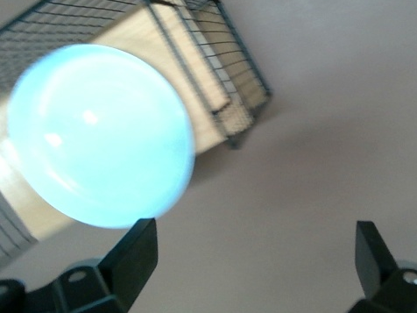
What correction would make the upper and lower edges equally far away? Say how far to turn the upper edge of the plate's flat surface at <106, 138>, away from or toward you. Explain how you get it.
Normal (right, down, forward): [-0.25, 0.30, -0.92]
Result: Turn it 16° away from me
